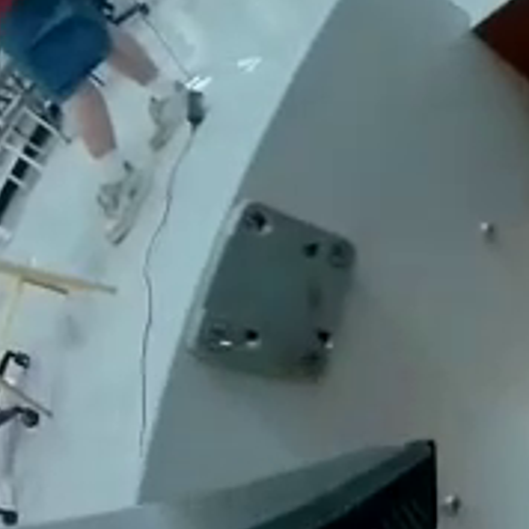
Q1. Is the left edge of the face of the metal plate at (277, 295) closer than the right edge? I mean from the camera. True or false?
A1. true

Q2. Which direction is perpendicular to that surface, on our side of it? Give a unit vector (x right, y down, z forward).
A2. [0.31, -0.14, -0.94]

